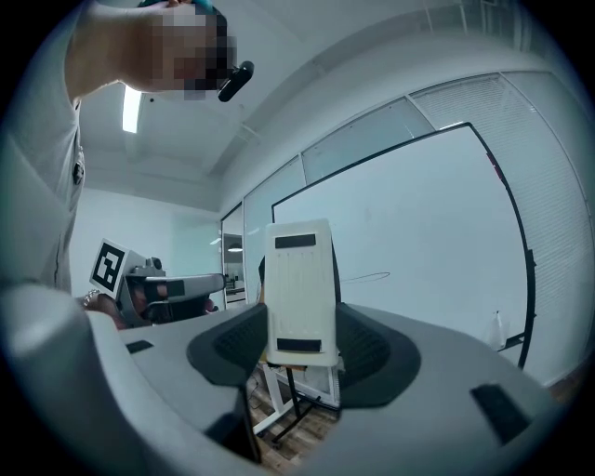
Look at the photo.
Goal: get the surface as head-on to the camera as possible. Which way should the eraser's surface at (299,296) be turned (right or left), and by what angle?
Turn it 13° right
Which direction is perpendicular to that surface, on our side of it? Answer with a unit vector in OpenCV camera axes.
[-0.24, -0.24, -0.94]
